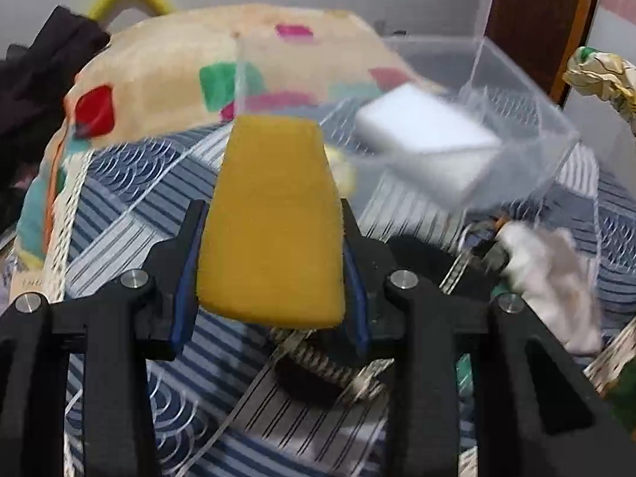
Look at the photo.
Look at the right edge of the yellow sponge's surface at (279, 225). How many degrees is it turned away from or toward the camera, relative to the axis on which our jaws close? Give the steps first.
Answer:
Normal (right, down, forward): x=0.05, y=-0.39, z=-0.92
Line between the fingertips: x=0.99, y=-0.02, z=0.14
Result: toward the camera by 4°
